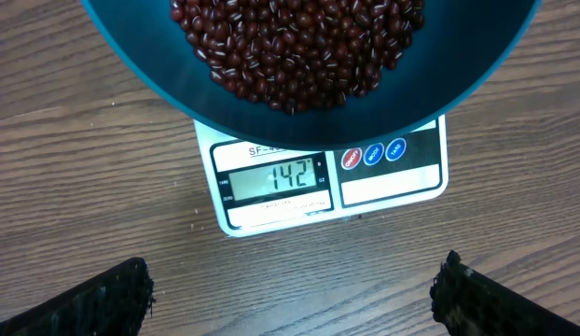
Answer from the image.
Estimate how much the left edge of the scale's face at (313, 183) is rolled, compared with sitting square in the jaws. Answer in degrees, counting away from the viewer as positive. -5
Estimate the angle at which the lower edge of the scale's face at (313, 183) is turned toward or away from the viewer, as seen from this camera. 16° away from the viewer.
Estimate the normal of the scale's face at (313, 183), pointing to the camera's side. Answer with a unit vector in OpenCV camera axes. (0.05, 0.22, -0.97)
